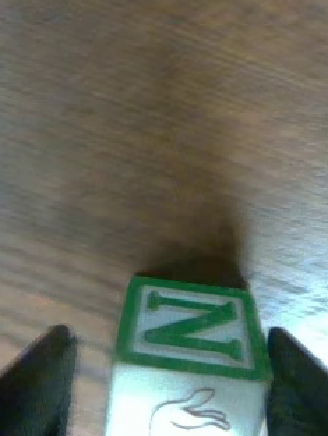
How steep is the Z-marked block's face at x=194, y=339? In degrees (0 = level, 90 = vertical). 86°
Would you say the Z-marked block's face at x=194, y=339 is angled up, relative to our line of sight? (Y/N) Y
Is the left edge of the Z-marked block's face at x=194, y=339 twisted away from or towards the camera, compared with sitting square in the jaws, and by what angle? Towards the camera by 6°
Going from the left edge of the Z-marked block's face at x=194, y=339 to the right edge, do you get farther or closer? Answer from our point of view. Farther
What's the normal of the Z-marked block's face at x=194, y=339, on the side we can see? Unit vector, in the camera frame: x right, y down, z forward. x=0.10, y=-0.88, z=-0.47
